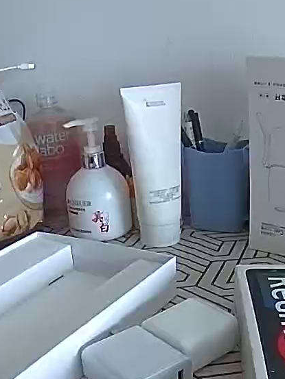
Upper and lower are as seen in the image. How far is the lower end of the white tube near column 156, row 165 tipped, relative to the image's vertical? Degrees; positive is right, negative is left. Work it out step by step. Ends: lower column 161, row 246; upper column 150, row 84
Result: 4
